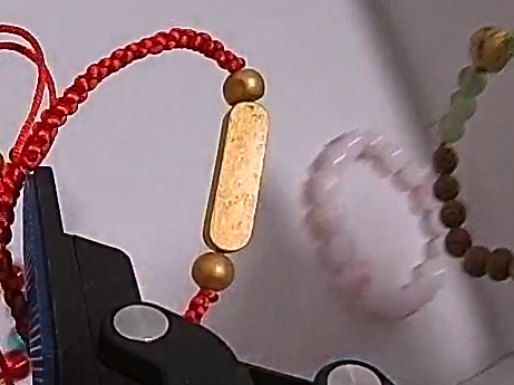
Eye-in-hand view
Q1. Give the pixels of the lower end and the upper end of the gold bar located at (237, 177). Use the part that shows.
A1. (224, 252) and (248, 101)

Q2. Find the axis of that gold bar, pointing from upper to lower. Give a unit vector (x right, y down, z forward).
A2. (-0.14, 0.98, -0.17)

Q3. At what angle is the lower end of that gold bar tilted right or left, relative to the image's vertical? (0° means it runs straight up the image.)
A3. left by 9 deg

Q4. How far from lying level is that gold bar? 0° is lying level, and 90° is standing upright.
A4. 12 deg

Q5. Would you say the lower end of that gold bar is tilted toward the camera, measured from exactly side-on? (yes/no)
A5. yes

